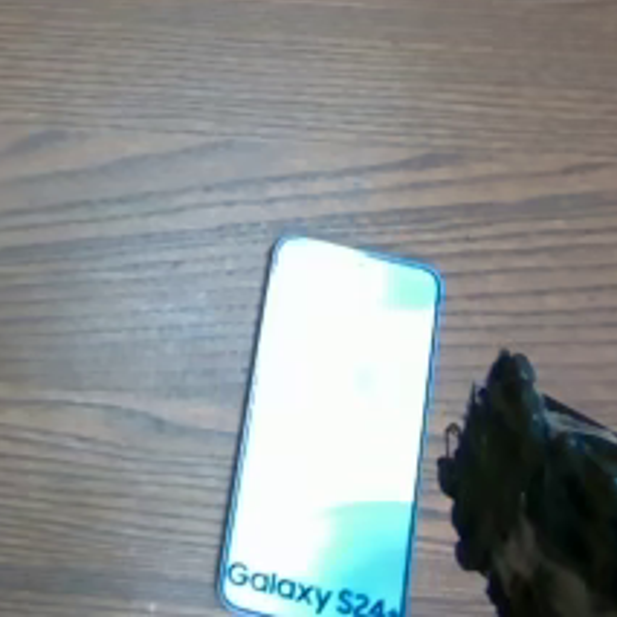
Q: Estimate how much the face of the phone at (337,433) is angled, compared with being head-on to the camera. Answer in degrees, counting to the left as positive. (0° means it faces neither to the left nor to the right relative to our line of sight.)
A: -14
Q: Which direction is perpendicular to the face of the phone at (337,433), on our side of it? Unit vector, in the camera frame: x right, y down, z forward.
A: (0.22, -0.11, -0.97)
